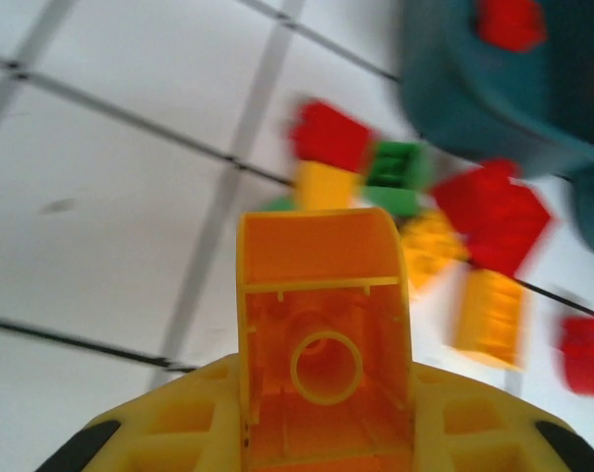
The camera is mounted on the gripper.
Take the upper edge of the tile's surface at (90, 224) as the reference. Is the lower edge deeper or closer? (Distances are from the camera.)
Closer.
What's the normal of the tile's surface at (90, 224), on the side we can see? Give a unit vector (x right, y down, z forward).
(0.36, -0.23, -0.90)
